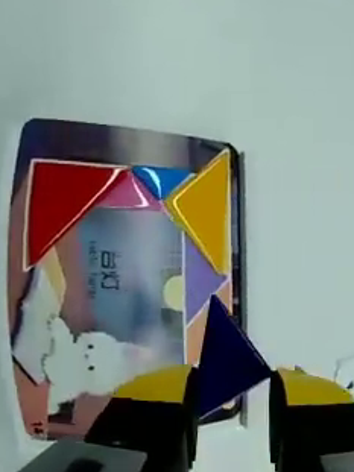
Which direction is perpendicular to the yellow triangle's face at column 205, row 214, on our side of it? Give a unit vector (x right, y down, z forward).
x=0.32, y=-0.09, z=-0.94
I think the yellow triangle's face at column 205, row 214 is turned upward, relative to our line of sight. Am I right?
yes
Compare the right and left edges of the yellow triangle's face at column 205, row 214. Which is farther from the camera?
right
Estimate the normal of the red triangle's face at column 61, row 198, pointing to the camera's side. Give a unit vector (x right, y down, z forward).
x=0.32, y=-0.09, z=-0.94
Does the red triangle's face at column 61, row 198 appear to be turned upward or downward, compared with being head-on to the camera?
up
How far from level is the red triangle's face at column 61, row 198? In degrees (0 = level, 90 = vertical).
2°
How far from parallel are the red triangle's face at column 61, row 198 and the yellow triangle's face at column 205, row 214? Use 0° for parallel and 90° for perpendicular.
0°
